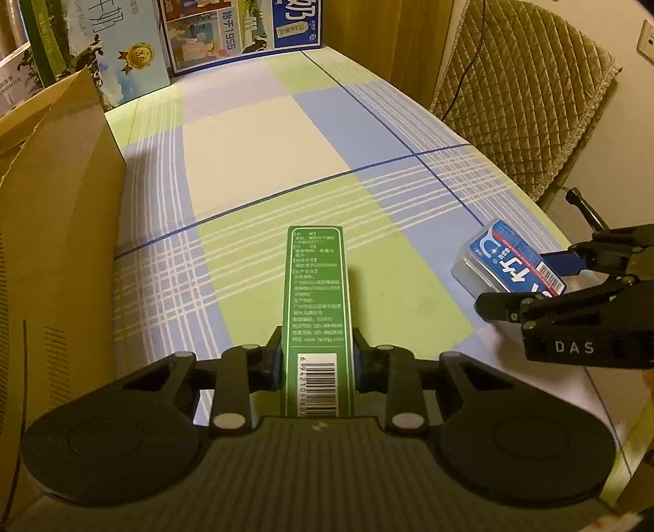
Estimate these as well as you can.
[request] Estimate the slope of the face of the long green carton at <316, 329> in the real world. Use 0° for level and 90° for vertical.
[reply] 2°.
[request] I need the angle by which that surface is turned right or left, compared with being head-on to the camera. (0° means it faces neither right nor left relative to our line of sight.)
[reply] 0°.
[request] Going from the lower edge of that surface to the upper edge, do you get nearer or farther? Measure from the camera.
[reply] Farther.
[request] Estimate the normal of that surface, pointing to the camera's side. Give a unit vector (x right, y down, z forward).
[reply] [0.03, -0.57, -0.82]
